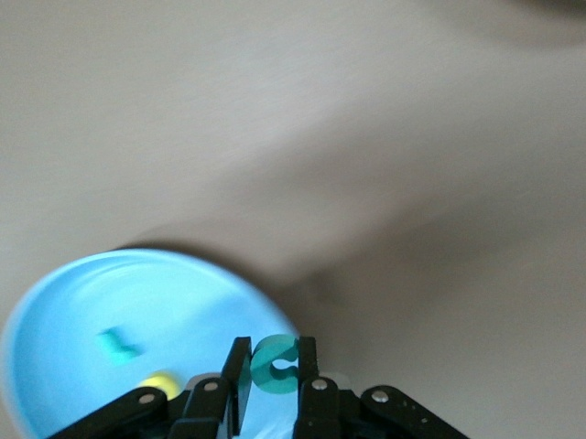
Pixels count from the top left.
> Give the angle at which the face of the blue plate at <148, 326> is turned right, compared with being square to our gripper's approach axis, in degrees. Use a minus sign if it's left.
-3
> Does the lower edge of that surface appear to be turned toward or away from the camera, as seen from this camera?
away
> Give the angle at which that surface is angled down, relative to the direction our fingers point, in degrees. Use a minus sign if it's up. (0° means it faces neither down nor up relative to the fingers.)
12
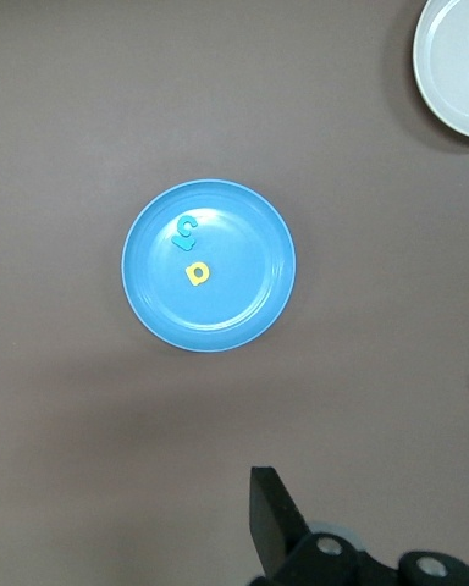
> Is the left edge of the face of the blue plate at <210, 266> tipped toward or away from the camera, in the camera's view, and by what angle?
toward by 6°
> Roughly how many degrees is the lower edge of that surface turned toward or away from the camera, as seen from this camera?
away by 3°
